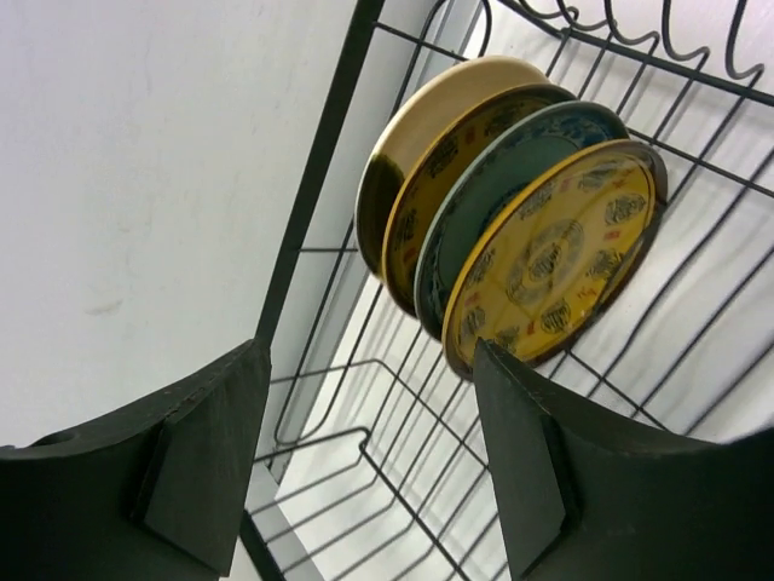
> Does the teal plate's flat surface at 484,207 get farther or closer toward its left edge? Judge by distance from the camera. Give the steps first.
Normal (right, down, forward): x=0.51, y=0.53, z=-0.68
Result: closer
